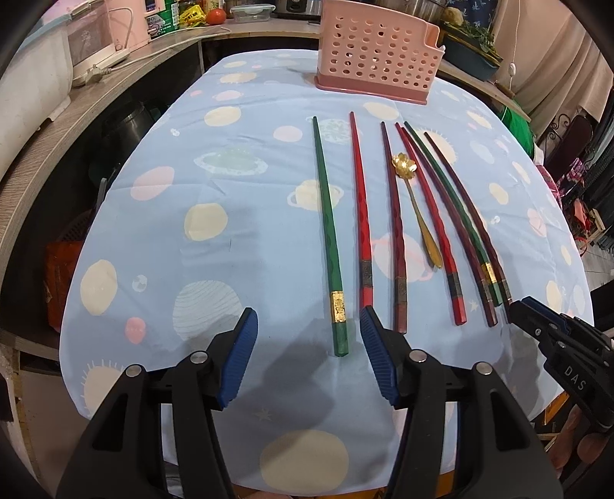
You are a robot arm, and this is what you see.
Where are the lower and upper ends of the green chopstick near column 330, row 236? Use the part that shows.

column 341, row 356 and column 314, row 116

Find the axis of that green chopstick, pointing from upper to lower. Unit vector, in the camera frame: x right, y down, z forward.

(0.05, 0.88, -0.46)

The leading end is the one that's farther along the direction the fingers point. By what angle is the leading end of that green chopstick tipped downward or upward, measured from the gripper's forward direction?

upward by 47 degrees

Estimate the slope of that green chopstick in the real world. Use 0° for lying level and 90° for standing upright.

0 degrees

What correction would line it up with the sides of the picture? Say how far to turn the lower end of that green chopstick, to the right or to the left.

turn it to the left by 7 degrees

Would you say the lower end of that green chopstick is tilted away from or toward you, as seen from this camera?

toward me

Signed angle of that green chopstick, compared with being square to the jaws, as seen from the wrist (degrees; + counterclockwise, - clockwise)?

4

